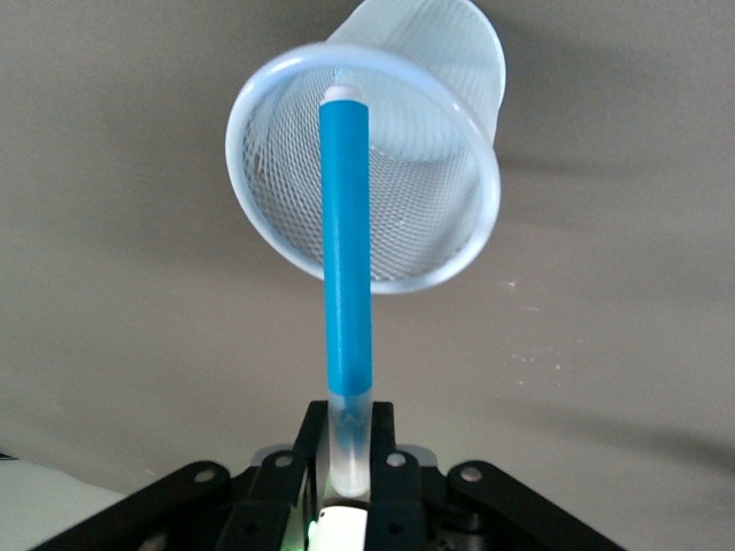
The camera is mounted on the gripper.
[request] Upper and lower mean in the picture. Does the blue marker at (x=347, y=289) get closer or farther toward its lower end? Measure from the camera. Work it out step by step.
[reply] Ends: lower (x=352, y=496); upper (x=343, y=86)
Axis, upper to lower (right, down, forward): (0.01, 0.96, 0.27)
Result: farther
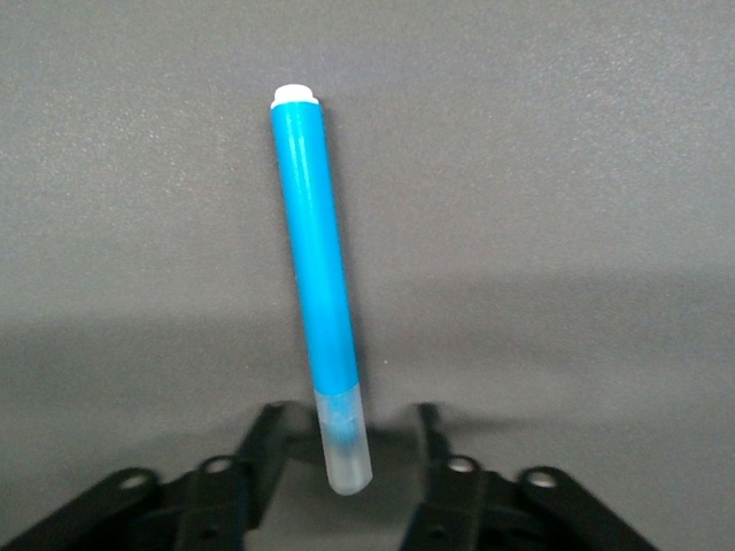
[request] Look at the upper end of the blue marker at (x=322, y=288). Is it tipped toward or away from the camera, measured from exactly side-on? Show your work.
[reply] Ends: upper (x=293, y=84); lower (x=352, y=493)
Axis, lower to upper (right, down, forward): (-0.13, -0.98, -0.11)
Result: toward the camera
